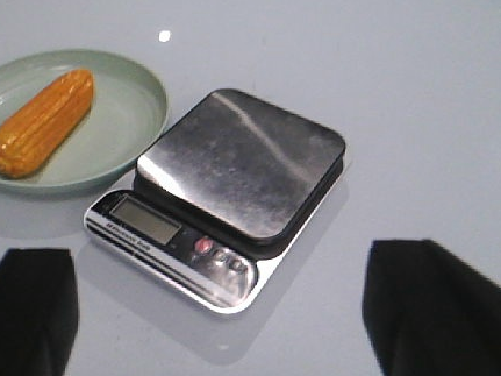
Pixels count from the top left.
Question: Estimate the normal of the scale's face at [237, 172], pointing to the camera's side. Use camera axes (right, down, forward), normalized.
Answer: x=0.06, y=-0.69, z=-0.72

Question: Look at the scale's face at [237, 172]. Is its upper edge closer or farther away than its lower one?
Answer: Farther away

